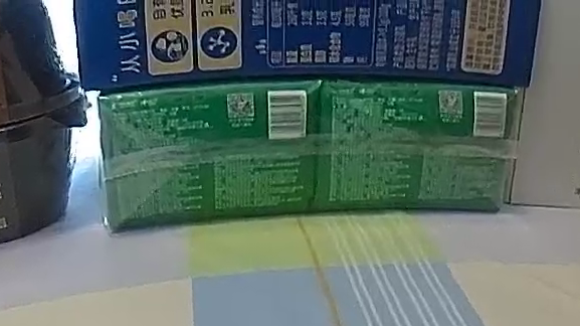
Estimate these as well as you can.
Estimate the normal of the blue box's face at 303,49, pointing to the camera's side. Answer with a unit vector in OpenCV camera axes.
[0.17, 0.29, -0.94]
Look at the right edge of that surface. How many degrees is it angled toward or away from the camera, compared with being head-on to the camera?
away by 10 degrees
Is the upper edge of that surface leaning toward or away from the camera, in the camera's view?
toward
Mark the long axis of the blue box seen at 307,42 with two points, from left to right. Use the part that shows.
79,67 and 537,53
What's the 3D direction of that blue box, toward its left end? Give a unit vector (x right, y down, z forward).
[-0.99, 0.07, -0.15]
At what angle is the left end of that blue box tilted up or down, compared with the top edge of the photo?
down by 2 degrees
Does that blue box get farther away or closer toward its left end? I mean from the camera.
closer
